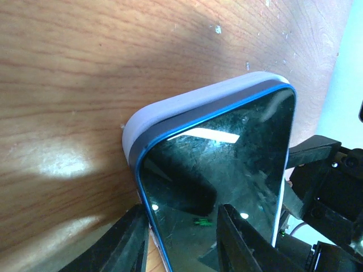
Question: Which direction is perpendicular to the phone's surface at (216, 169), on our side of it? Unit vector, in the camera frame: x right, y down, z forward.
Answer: [0.49, 0.39, -0.78]

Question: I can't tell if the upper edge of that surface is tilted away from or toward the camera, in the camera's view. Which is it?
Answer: toward

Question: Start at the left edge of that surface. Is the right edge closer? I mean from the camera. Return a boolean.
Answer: false

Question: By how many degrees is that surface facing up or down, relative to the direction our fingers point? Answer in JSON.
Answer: {"direction": "down", "degrees": 2}

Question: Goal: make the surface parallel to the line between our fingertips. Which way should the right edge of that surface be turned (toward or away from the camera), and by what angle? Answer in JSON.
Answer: {"turn": "toward", "degrees": 30}

